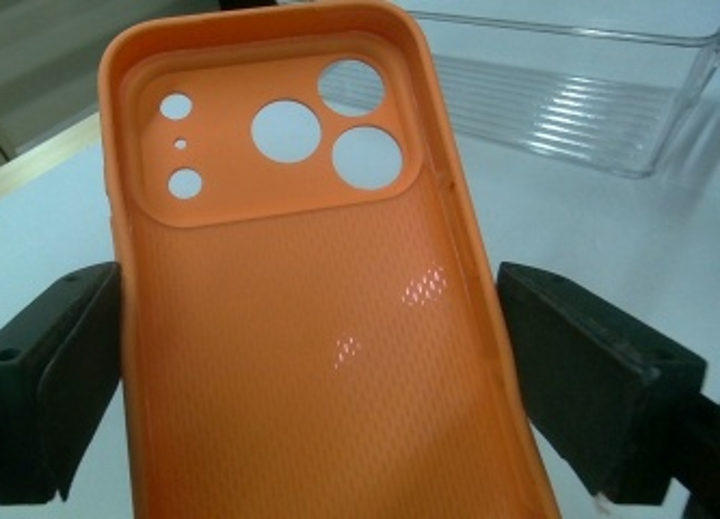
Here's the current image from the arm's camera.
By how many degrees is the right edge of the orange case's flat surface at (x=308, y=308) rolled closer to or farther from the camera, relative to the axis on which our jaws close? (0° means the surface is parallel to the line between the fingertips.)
0°
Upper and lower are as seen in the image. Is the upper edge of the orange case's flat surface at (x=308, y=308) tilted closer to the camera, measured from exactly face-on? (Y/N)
N
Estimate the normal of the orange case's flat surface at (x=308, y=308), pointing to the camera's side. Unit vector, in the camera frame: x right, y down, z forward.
x=0.20, y=-0.25, z=-0.95
